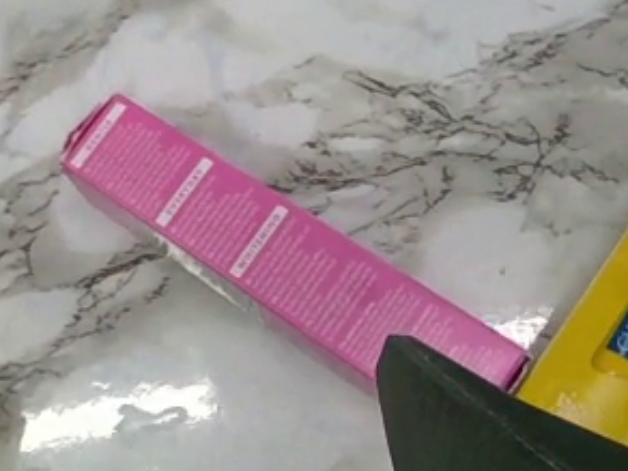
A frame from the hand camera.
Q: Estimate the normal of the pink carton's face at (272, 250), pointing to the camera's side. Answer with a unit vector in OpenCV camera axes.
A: (-0.05, -0.27, -0.96)
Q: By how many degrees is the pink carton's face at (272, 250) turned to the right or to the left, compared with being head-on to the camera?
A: left by 6°
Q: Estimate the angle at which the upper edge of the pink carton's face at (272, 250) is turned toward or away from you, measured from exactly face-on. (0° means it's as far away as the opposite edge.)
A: away by 15°
